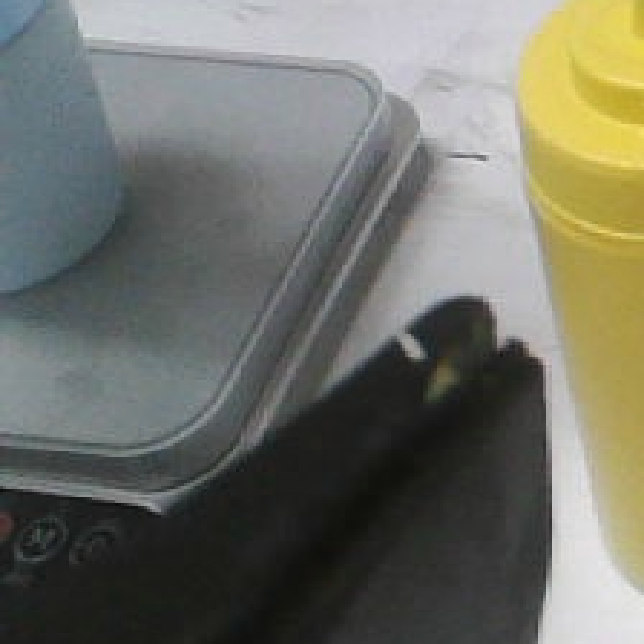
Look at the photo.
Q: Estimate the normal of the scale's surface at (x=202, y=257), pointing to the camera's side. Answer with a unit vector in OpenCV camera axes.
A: x=-0.22, y=-0.61, z=-0.76
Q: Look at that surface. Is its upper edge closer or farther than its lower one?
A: farther
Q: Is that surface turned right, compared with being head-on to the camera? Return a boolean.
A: false
